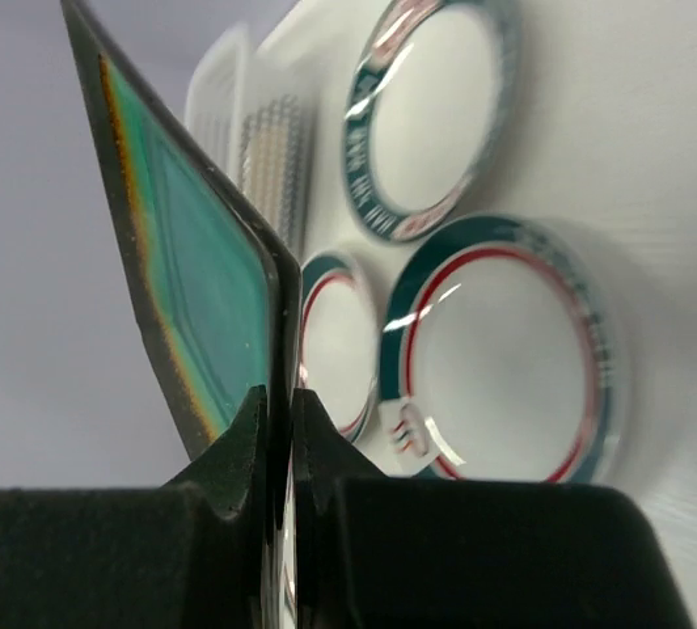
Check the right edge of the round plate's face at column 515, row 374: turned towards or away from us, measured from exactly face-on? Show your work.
Normal (right, down, forward): (-0.88, -0.01, -0.48)
Result: towards
